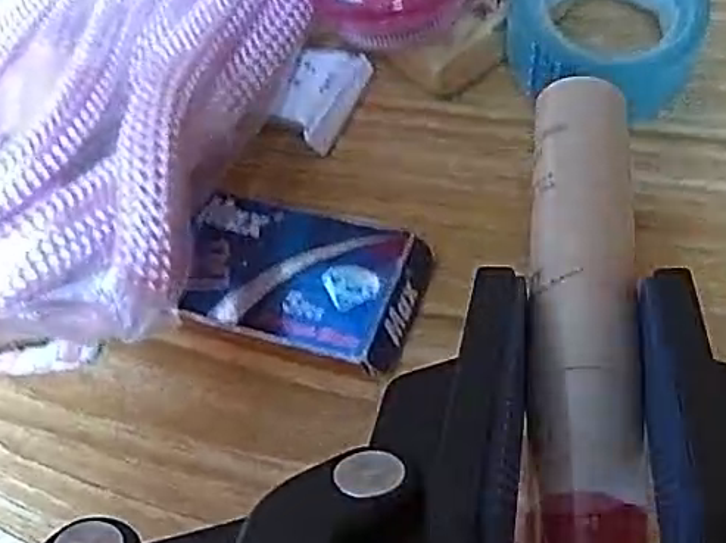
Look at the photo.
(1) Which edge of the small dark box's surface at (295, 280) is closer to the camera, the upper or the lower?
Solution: the lower edge
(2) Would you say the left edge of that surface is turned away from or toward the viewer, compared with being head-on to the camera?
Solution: away from the viewer
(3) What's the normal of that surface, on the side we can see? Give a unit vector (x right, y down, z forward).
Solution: x=-0.27, y=-0.52, z=-0.81
